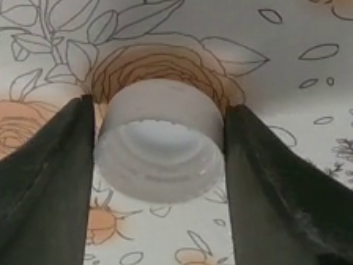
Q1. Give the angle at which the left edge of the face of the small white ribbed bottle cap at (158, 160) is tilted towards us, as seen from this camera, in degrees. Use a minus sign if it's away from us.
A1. -7

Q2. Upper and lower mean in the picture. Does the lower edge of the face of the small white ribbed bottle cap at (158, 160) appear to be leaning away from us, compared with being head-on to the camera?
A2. Yes.

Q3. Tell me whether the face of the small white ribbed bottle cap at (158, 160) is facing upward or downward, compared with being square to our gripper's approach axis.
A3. Upward.

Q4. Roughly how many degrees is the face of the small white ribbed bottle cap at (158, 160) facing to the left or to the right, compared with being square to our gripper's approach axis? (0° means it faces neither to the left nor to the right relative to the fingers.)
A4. 5° to the left.

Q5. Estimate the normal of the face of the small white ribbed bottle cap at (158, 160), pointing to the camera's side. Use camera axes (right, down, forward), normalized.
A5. [-0.07, 0.56, -0.83]

